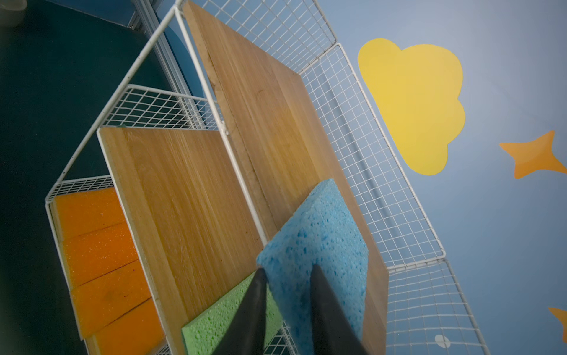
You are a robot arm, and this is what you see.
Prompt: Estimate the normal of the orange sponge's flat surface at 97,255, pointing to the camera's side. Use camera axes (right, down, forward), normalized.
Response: x=0.74, y=-0.39, z=-0.54

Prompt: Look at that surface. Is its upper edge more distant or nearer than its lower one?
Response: more distant

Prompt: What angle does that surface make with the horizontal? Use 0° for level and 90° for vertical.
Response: 2°

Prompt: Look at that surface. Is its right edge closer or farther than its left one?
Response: farther

